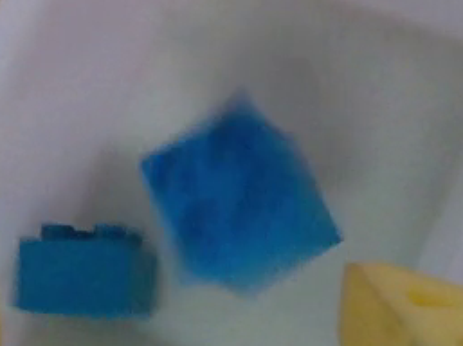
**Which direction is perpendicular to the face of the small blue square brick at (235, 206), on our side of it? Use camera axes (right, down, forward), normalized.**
[-0.16, -0.15, -0.98]

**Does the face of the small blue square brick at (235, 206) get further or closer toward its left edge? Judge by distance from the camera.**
further

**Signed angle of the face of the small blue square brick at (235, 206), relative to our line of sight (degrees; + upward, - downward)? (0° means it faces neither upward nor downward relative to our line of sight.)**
6

